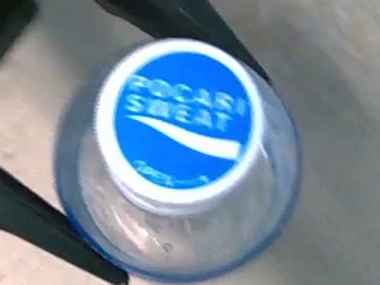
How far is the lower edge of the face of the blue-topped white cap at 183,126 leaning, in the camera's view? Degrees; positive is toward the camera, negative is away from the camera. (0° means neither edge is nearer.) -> 10
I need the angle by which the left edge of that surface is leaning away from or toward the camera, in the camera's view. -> 3° toward
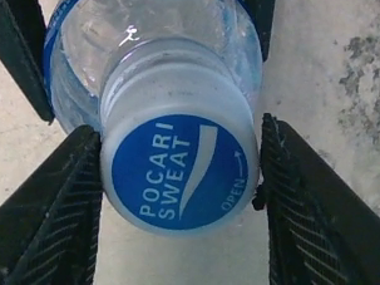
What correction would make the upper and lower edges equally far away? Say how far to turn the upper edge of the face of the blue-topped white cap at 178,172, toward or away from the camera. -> turn it 35° away from the camera
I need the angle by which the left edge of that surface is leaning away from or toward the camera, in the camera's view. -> 8° toward
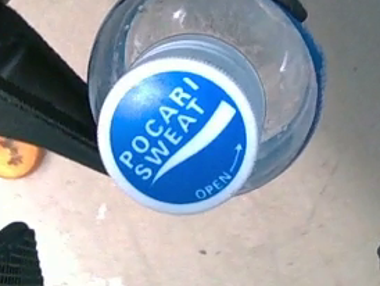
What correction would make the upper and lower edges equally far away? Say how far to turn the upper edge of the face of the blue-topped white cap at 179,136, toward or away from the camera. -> turn it 17° away from the camera
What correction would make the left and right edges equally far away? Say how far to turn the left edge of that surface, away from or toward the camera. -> turn it 9° toward the camera
